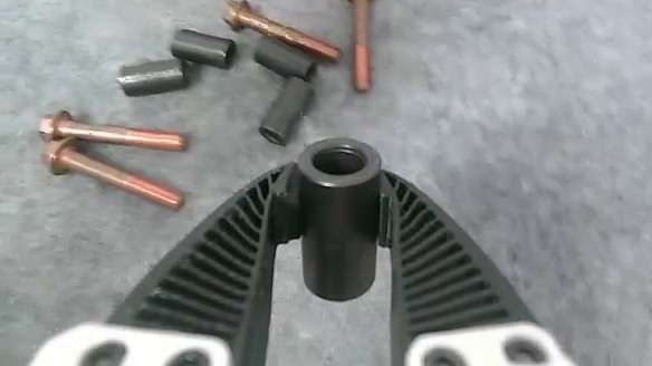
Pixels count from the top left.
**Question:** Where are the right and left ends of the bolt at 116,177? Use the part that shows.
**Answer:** 183,203 and 43,149

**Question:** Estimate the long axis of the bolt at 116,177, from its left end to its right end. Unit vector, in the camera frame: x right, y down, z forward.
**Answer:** [0.93, 0.34, -0.12]

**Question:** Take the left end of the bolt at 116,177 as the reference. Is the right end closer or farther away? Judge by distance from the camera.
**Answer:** closer

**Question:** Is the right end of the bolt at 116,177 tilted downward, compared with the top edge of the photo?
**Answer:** yes

